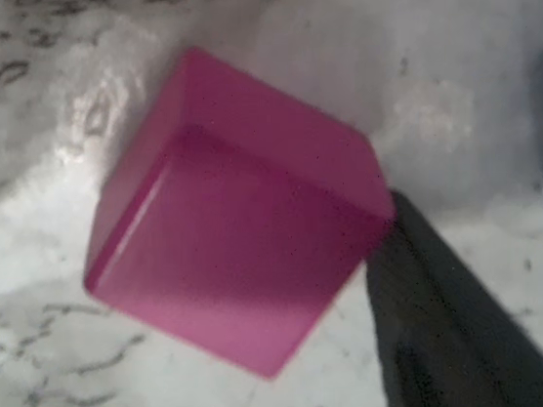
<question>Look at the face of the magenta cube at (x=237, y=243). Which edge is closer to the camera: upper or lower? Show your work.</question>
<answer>Normal (right, down, forward): (0.08, 0.68, -0.73)
Result: Upper.</answer>
